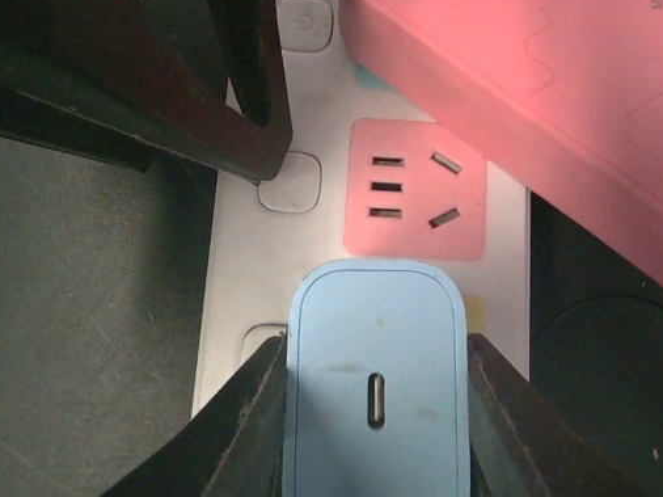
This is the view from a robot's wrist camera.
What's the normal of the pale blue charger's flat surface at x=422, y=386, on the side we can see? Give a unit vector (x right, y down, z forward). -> x=-0.07, y=-0.15, z=-0.99
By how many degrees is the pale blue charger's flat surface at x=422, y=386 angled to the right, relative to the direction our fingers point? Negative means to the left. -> 0
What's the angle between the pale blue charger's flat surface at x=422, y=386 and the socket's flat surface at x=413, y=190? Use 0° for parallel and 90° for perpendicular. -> 6 degrees
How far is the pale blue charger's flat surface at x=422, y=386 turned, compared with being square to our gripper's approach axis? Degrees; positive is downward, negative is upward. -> -42
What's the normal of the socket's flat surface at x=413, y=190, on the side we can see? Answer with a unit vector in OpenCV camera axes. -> x=-0.07, y=-0.05, z=-1.00
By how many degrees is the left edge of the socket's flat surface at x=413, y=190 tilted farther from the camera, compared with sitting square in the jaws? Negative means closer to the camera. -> -1
